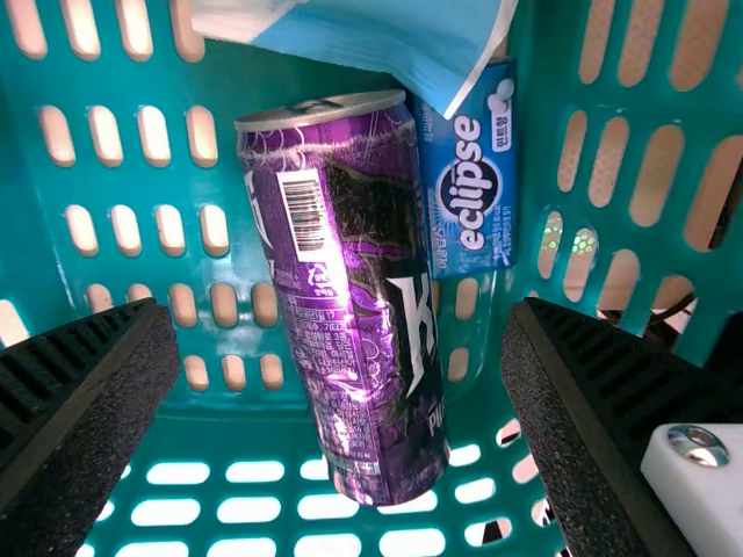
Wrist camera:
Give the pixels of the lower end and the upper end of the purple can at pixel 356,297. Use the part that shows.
396,504 and 317,99
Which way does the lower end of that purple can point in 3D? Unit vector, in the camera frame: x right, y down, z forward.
x=0.16, y=0.89, z=0.42
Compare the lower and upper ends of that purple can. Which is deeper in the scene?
Lower
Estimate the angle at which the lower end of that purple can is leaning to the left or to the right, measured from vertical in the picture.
11 deg right
